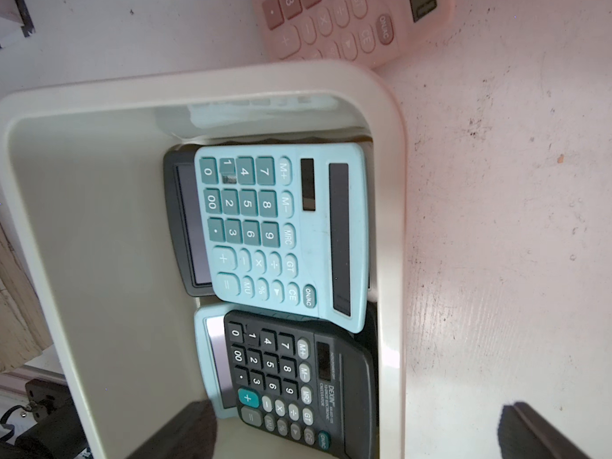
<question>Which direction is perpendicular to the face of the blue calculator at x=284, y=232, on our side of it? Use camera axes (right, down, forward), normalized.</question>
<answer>x=-0.51, y=0.22, z=-0.83</answer>
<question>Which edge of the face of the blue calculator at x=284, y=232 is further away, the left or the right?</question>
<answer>left</answer>
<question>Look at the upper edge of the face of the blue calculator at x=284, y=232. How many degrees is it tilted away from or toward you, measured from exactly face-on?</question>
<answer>16 degrees toward</answer>
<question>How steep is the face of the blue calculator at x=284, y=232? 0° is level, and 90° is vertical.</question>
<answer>9 degrees</answer>
